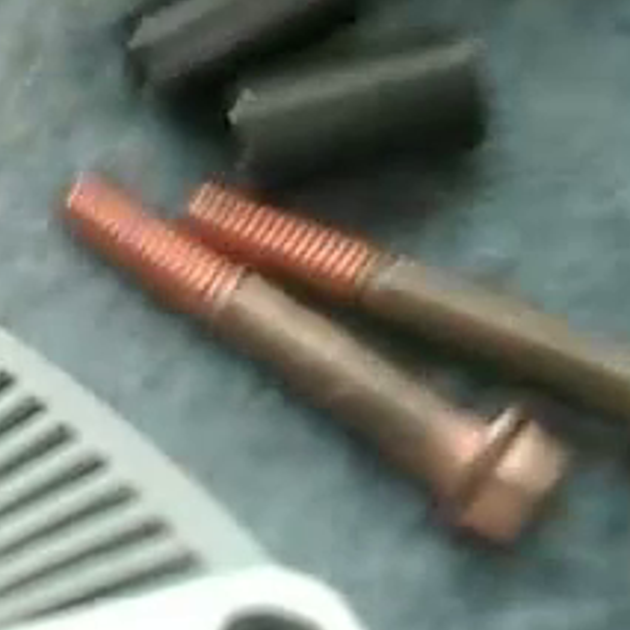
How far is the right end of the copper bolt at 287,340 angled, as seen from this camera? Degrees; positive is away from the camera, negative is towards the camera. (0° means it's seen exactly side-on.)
-9
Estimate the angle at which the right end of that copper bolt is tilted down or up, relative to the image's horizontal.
down by 34 deg
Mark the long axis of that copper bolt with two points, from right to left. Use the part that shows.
539,512 and 69,190
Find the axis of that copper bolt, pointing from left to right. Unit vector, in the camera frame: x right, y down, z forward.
[0.82, 0.55, -0.14]
